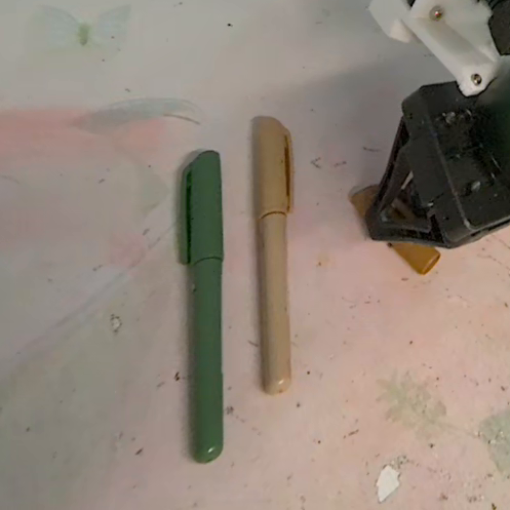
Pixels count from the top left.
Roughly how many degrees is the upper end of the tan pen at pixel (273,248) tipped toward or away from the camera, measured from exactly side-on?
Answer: Away from the camera by 29°
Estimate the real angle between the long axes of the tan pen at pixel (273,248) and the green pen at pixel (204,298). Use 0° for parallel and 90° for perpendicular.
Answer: 3°
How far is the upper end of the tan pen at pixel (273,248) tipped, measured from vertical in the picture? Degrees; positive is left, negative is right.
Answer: 1
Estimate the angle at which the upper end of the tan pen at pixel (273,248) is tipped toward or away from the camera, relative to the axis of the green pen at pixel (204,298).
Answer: Away from the camera by 1°
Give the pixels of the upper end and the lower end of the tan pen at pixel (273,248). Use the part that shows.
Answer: (272,116) and (274,393)
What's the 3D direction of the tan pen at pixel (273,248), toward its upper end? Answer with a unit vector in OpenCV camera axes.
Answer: x=-0.07, y=-0.88, z=0.47
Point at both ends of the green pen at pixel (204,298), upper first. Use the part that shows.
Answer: (201,151) and (208,461)
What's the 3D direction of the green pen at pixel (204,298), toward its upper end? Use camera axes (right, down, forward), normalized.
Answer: x=-0.13, y=-0.88, z=0.46
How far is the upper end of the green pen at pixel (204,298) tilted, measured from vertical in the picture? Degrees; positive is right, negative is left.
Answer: -1
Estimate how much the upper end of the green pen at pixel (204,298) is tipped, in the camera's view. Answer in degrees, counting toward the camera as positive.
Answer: -26
